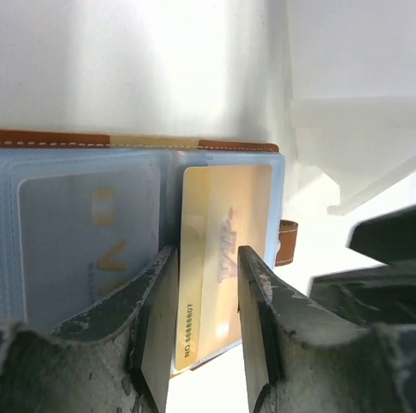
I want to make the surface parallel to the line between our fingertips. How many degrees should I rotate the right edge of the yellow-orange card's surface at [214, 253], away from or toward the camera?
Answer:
Turn it toward the camera by 46 degrees.
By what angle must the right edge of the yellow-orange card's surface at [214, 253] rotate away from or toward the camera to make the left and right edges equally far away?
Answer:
Turn it toward the camera by 48 degrees.
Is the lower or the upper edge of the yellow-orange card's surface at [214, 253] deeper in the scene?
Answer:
Lower.
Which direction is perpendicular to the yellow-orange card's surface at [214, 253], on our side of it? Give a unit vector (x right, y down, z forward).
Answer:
x=0.71, y=0.15, z=-0.69
